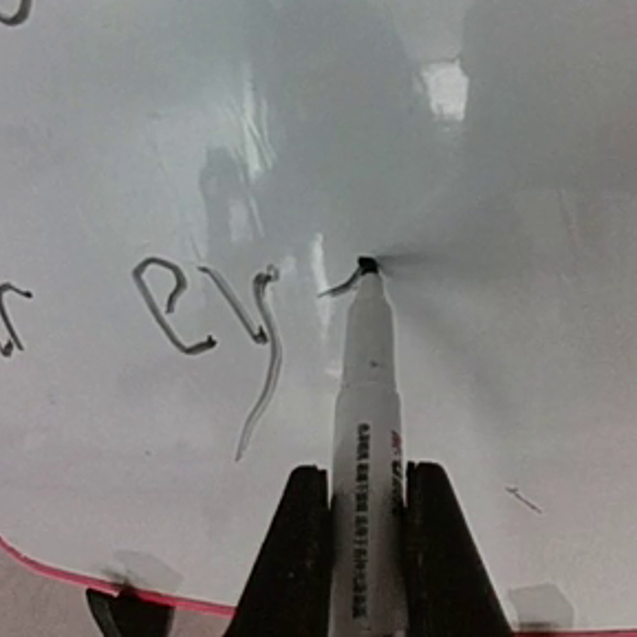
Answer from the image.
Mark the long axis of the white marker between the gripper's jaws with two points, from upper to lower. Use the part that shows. [370, 261] and [368, 636]
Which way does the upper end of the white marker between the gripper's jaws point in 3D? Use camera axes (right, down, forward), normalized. x=0.07, y=-0.49, z=0.87
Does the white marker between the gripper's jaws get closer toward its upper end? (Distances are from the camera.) Nope
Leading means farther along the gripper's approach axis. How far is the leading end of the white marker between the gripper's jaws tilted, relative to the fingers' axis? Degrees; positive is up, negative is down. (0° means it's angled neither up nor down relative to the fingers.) -13
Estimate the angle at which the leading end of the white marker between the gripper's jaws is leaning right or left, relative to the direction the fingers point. 0°
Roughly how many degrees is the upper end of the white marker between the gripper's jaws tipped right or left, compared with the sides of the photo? 0°
